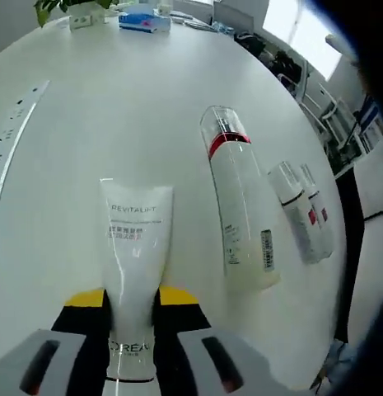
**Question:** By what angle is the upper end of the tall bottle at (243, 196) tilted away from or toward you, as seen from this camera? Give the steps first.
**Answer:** Ends: upper (213, 106); lower (250, 290)
Axis, lower to upper (right, down, forward): x=-0.10, y=-0.93, z=0.34
Result: 24° away from me

